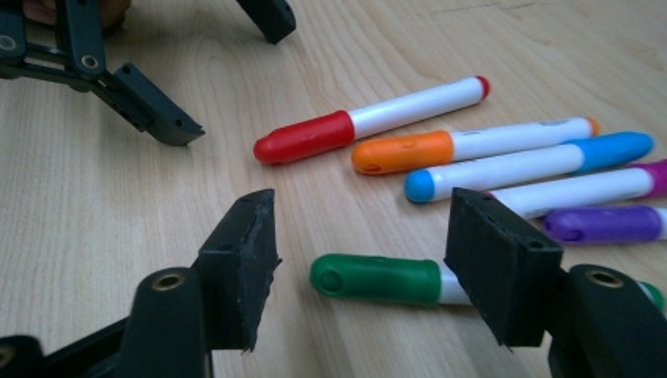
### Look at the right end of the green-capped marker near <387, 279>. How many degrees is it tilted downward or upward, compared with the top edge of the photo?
Downward by 4 deg

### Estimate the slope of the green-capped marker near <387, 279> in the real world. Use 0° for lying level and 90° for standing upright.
2 deg

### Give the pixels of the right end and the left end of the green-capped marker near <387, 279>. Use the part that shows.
<469, 285> and <310, 274>

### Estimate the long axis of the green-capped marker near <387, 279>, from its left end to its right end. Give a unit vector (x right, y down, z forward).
(1.00, 0.07, 0.01)

